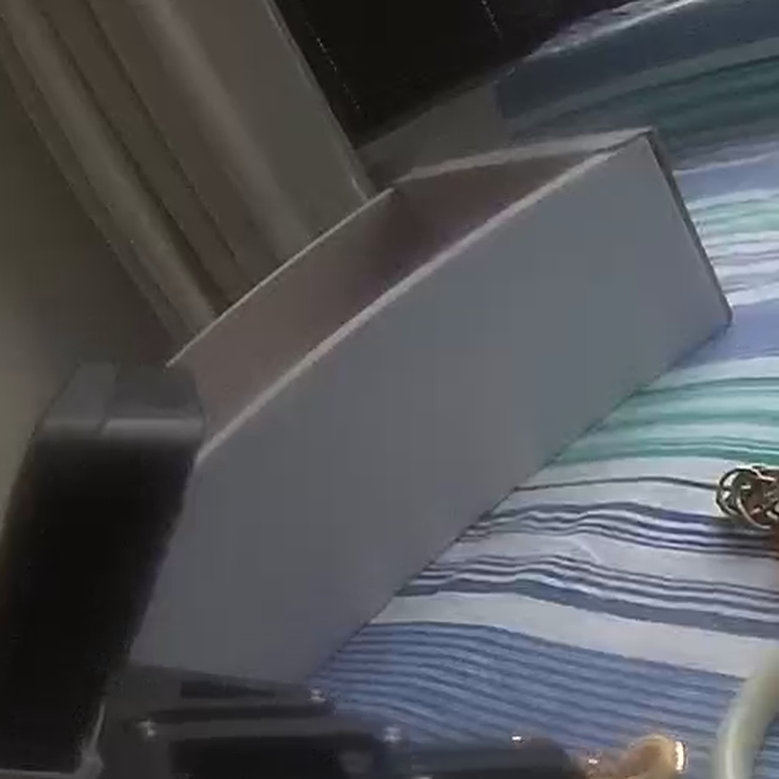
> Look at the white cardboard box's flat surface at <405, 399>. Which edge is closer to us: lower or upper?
Upper
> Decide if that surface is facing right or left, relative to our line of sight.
Right
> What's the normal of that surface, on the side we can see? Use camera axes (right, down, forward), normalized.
x=0.30, y=0.14, z=-0.94
